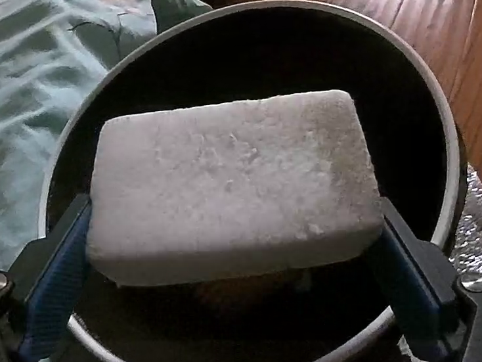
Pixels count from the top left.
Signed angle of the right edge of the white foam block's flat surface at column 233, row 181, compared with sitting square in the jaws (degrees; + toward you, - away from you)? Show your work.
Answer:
Normal (right, down, forward): x=-0.10, y=-0.47, z=-0.88
Line between the fingertips: x=1.00, y=0.00, z=0.04
Result: 7
